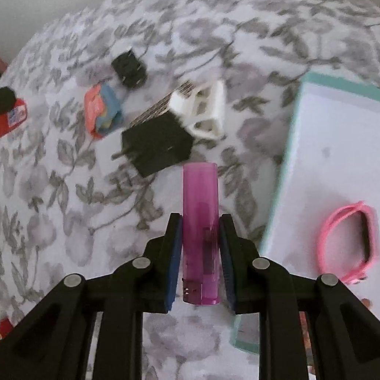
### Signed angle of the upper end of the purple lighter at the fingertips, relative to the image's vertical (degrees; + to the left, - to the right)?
1

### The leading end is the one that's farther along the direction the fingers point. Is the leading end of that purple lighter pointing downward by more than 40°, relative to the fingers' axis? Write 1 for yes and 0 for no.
0

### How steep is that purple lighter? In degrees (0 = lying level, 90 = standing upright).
10°

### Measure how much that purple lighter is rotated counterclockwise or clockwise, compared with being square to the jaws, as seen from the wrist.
1° counterclockwise

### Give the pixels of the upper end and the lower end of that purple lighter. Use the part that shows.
column 200, row 162 and column 201, row 305

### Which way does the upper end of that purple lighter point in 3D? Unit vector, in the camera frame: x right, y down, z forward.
x=-0.01, y=-1.00, z=0.09

